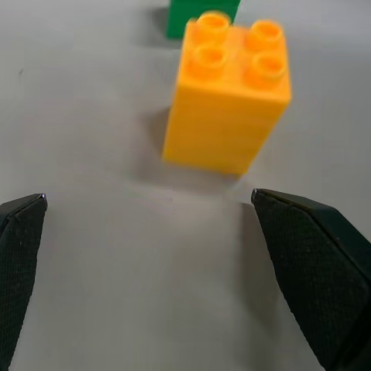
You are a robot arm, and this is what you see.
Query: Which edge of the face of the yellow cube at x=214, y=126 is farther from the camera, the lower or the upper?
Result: the lower edge
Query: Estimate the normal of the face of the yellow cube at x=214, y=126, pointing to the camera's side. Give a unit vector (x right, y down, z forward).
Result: [-0.09, 0.82, -0.57]
